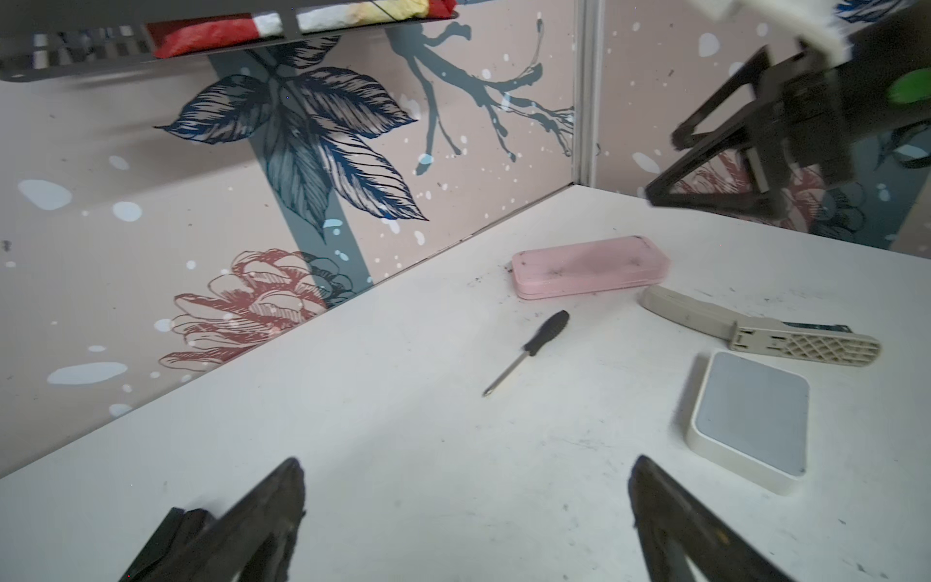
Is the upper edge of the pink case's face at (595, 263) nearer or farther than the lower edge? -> Farther.
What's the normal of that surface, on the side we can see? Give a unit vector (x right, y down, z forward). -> (-0.15, -0.80, -0.58)
